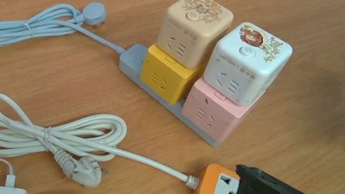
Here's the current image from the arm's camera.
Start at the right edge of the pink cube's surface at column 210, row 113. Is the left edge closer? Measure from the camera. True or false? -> False.
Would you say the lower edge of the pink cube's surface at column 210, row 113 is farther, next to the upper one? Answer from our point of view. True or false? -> True.
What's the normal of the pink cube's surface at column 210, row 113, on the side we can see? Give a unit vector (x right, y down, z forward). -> (-0.57, 0.60, -0.56)
